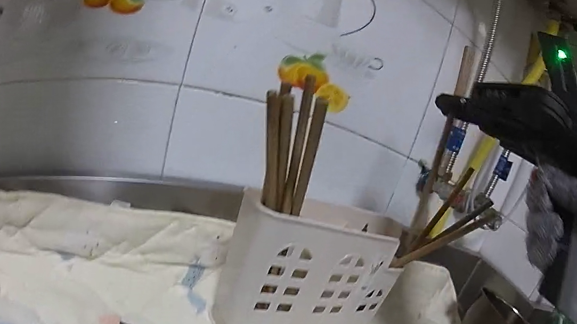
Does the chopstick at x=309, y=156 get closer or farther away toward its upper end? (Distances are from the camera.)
closer
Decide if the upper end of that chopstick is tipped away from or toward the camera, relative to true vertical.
toward the camera
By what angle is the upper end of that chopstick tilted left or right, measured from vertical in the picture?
right by 14 deg
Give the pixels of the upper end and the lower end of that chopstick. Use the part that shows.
x=323, y=98 and x=294, y=215
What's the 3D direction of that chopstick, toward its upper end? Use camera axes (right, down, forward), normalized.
[0.15, -0.74, -0.65]
